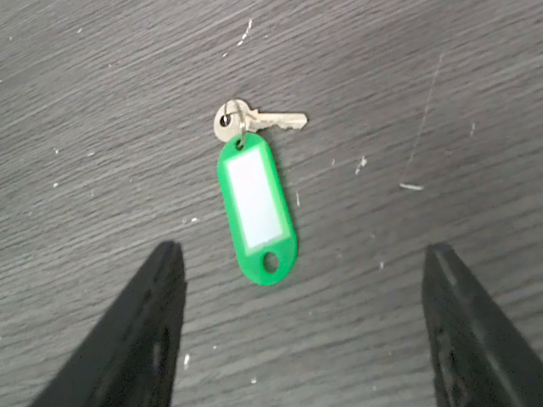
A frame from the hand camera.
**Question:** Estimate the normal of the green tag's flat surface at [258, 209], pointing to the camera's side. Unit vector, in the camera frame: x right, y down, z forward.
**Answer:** (-0.45, -0.02, -0.89)

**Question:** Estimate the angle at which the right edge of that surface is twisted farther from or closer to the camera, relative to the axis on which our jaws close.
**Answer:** 23 degrees closer

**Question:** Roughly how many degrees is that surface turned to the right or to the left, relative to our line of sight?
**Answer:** 28 degrees left

